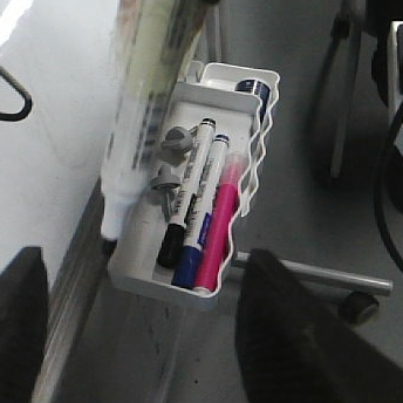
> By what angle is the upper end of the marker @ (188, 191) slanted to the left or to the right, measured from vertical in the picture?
Right by 17 degrees
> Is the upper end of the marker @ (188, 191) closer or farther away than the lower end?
Farther away
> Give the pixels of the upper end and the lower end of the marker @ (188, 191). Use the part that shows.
(210, 118) and (165, 267)
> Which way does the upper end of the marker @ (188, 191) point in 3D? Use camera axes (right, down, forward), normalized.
[0.23, -0.81, 0.54]
